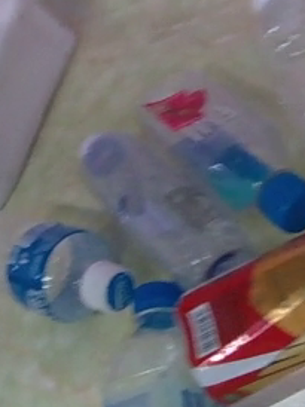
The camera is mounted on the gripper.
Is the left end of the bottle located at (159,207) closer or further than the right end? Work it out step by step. Ends: left (87,139); right (234,278)
Axis, right to left (right, down, forward): x=-0.50, y=-0.47, z=0.73
Result: further
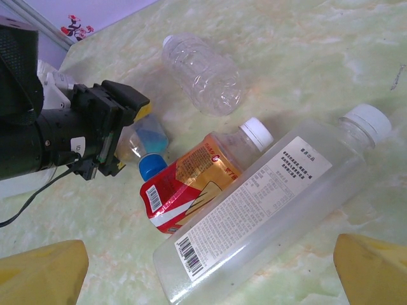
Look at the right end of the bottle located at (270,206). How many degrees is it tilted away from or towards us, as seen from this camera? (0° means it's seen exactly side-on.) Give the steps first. Ends: right (381,113); left (164,293)
Axis, left to right (right, down, forward): x=0.74, y=-0.66, z=-0.12
Result: towards by 4 degrees
